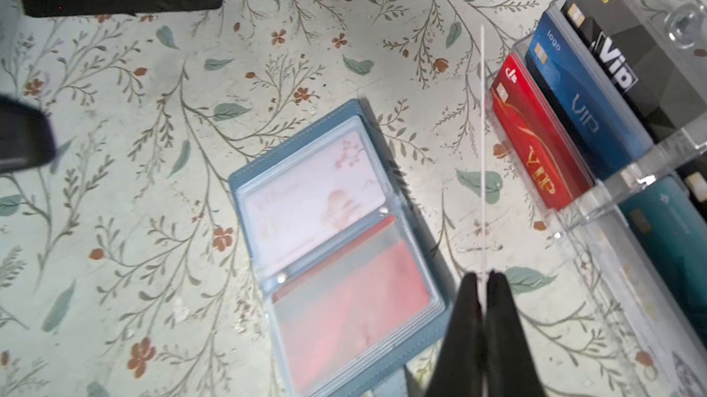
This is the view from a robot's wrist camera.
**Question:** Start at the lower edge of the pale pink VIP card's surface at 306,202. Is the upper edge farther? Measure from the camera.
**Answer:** Yes.

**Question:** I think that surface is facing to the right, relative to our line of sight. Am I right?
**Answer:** No.

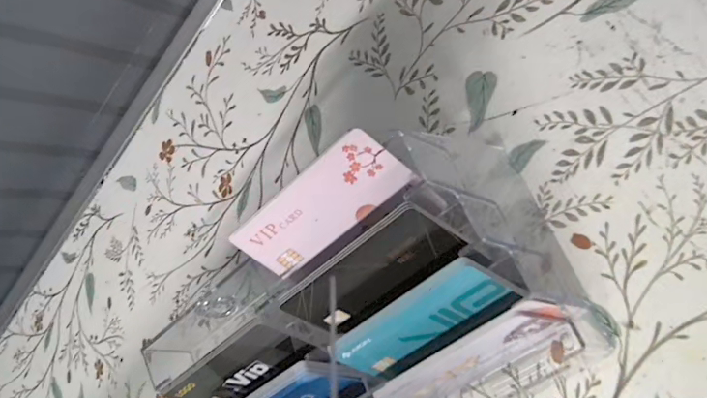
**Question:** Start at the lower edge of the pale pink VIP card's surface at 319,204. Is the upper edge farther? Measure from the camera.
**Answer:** No.

